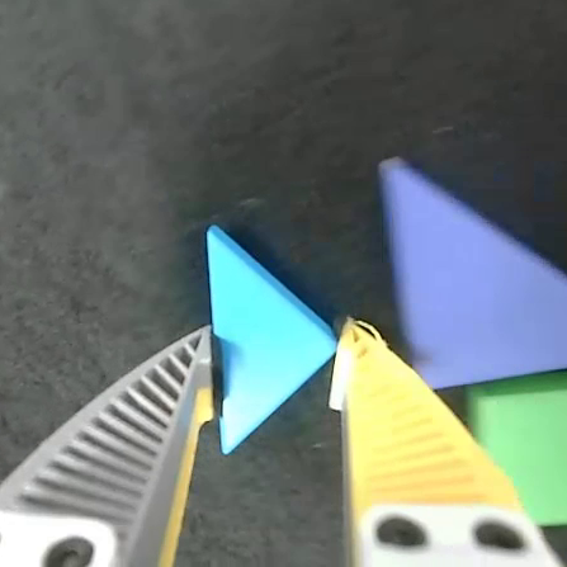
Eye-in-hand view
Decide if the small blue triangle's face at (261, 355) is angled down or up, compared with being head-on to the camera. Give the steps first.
Normal (right, down, forward): x=-0.06, y=0.31, z=-0.95
Result: Down.

